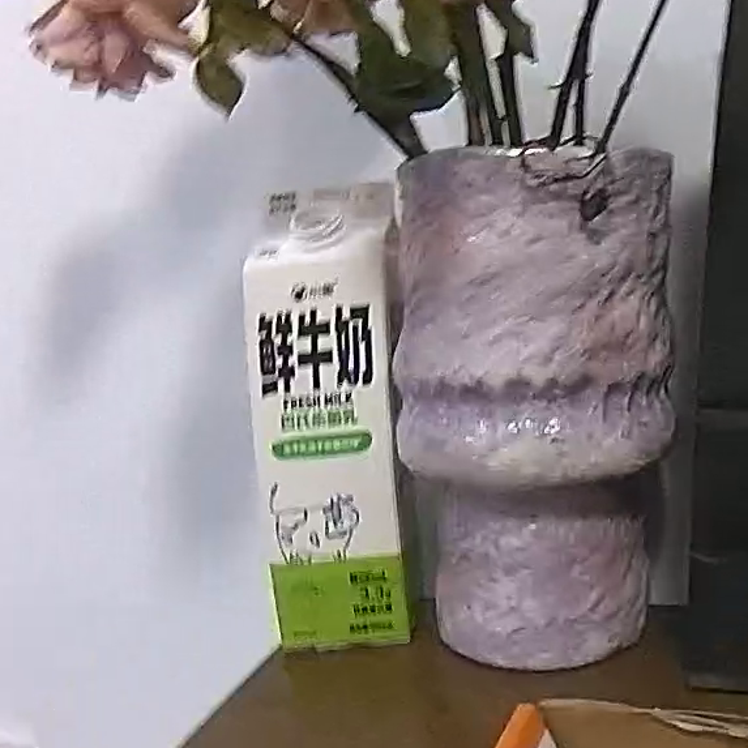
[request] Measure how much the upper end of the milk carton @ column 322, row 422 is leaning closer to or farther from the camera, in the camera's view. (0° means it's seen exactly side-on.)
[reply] 9° closer
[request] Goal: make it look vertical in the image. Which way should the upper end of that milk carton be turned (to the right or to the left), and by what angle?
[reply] turn it 6° right
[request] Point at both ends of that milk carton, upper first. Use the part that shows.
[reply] column 308, row 190 and column 354, row 652
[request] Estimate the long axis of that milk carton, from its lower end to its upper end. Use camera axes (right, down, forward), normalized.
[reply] [-0.11, -0.99, -0.11]
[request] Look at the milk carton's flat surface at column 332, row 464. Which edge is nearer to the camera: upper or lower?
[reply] upper
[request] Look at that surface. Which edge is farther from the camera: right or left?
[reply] left
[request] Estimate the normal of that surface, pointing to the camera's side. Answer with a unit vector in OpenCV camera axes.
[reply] [-0.17, 0.14, -0.97]
